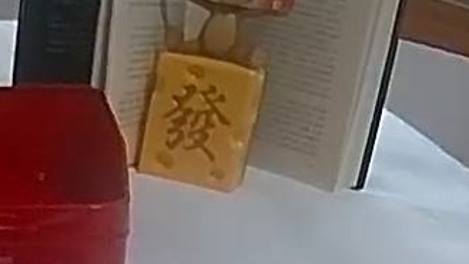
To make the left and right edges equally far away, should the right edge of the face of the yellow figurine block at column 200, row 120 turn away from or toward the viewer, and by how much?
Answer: Turn it away from the viewer by 15°.
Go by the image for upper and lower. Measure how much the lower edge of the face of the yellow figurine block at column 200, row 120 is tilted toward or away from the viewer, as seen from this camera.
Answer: Away from the viewer by 4°.
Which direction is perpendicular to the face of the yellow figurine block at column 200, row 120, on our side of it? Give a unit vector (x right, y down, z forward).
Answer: (-0.22, 0.08, -0.97)
